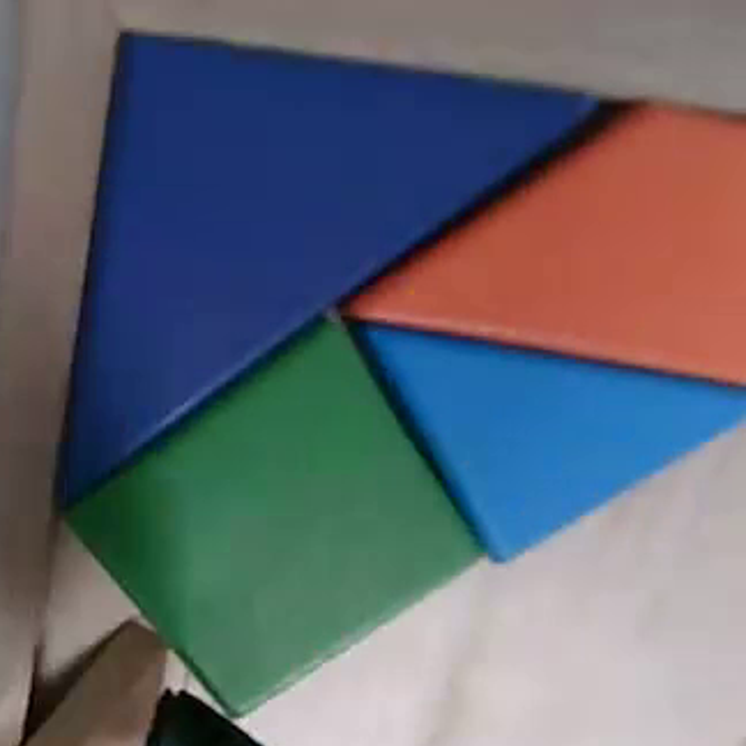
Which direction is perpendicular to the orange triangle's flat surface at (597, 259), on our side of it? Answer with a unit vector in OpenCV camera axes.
(0.34, 0.09, -0.94)
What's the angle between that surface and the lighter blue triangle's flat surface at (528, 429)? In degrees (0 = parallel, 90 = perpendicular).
3°
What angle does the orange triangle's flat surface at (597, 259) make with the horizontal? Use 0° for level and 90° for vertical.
8°
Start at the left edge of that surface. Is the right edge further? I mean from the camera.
yes
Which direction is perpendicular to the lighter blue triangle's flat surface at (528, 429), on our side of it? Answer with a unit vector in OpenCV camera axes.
(0.32, 0.13, -0.94)
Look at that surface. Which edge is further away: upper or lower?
lower
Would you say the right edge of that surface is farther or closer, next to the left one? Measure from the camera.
farther
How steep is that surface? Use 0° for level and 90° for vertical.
6°
